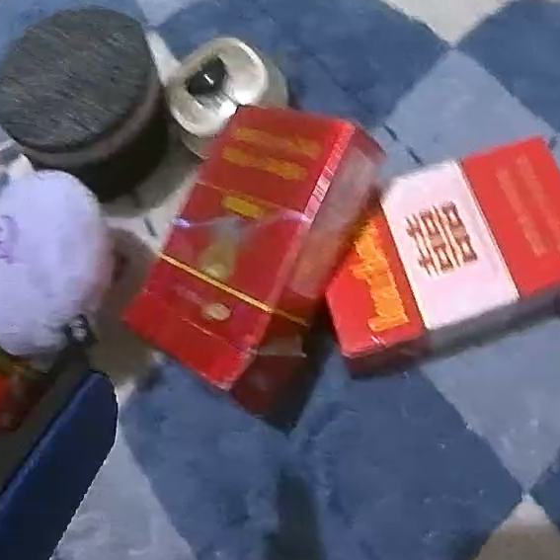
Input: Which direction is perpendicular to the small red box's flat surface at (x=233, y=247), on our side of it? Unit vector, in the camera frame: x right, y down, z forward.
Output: x=-0.51, y=-0.29, z=-0.81
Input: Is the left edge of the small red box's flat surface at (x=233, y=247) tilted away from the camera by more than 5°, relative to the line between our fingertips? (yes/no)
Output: Yes.
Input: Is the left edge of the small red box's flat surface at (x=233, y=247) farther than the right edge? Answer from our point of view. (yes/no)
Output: Yes.
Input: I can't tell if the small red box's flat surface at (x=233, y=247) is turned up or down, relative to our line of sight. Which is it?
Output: Up.
